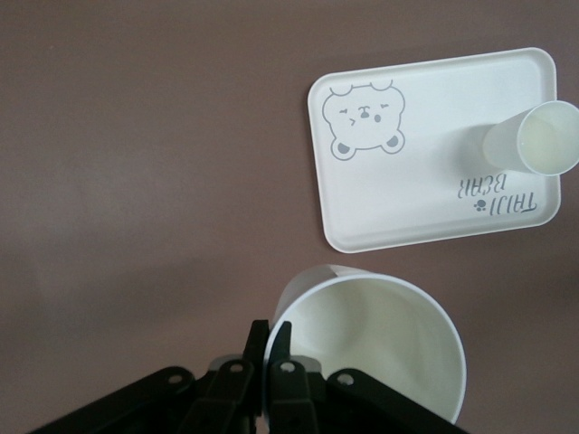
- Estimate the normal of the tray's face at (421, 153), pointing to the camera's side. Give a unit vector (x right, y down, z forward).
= (0.03, 0.12, -0.99)
